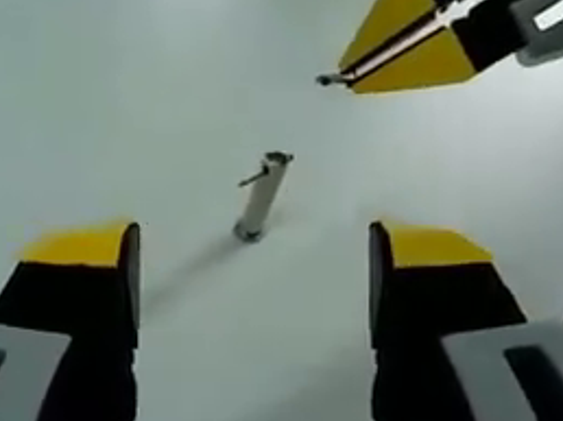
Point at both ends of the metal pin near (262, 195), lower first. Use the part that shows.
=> (245, 241) and (279, 150)
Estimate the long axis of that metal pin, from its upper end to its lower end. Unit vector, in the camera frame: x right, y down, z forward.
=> [-0.26, 0.62, 0.74]
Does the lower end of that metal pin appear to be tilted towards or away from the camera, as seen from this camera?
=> Away from the camera.
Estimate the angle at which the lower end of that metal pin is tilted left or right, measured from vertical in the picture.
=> 21 degrees left.
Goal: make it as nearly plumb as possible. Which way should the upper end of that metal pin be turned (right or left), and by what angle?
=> 0 degrees.
